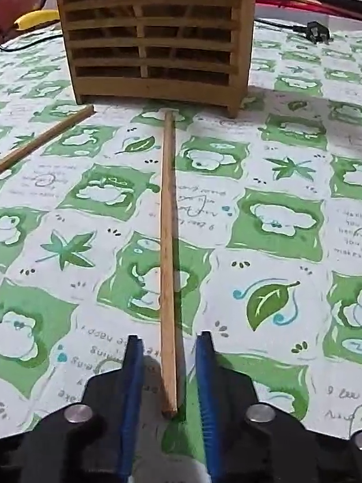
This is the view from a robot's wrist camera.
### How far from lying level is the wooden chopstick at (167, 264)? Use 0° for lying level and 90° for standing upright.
0 degrees

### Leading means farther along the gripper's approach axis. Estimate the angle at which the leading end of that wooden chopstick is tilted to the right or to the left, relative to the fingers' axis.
to the left by 1 degree

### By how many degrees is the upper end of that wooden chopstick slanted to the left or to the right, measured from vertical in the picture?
0 degrees

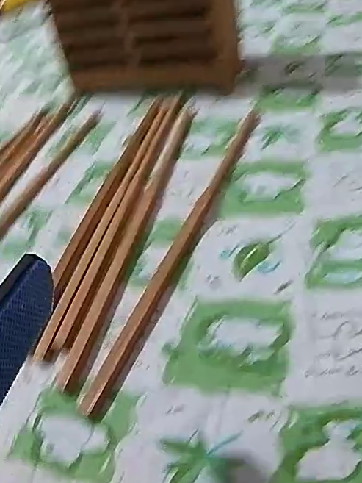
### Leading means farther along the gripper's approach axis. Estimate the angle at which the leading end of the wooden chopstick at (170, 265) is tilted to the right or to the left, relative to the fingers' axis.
to the right by 21 degrees

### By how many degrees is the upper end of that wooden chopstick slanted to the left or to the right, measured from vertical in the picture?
to the right by 29 degrees

